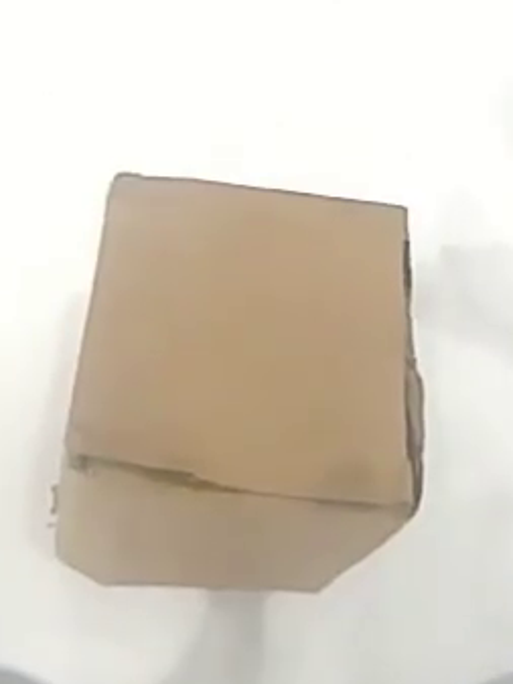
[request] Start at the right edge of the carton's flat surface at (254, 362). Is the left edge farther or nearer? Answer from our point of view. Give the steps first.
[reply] Normal (right, down, forward): [0.15, -0.39, -0.91]
Result: Nearer.
